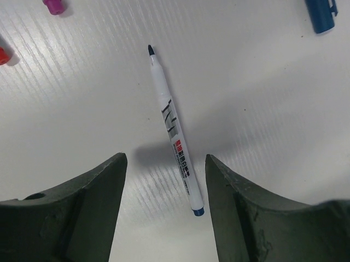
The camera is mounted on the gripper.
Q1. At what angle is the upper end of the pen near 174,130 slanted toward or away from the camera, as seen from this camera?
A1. 15 degrees toward the camera

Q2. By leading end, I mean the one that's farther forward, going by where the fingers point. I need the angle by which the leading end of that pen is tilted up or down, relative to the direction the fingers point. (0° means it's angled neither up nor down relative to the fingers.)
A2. 54 degrees up

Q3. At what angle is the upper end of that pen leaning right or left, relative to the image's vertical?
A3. 16 degrees left

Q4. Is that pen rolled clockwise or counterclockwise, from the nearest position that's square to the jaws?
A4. counterclockwise

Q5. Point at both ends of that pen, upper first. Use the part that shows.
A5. 149,45 and 199,215

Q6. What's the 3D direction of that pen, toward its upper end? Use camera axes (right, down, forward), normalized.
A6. (-0.28, -0.94, -0.22)

